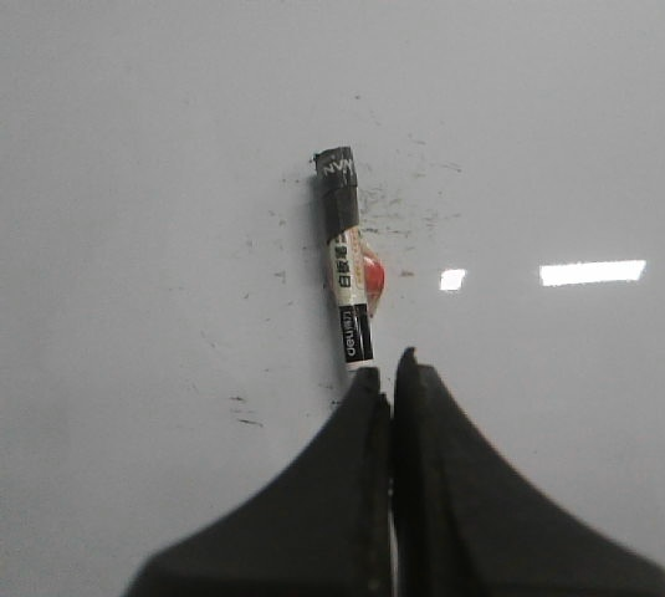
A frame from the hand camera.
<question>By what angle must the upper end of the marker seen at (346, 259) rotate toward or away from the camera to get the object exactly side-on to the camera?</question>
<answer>turn it 6° toward the camera</answer>
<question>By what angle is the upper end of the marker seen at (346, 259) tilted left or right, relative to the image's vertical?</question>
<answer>7° left</answer>
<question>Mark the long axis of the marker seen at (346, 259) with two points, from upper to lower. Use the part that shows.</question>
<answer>(333, 148) and (359, 369)</answer>
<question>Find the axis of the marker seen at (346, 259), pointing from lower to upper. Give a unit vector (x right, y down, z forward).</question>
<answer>x=-0.11, y=-0.99, z=0.05</answer>
